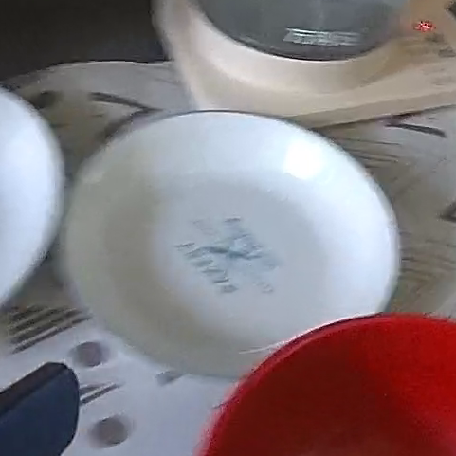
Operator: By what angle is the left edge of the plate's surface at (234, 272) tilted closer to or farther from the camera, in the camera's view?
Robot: closer by 5 degrees
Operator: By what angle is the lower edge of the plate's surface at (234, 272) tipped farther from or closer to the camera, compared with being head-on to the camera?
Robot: closer by 34 degrees
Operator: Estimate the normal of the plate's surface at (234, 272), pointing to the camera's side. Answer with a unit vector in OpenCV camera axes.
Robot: [0.07, -0.60, -0.79]
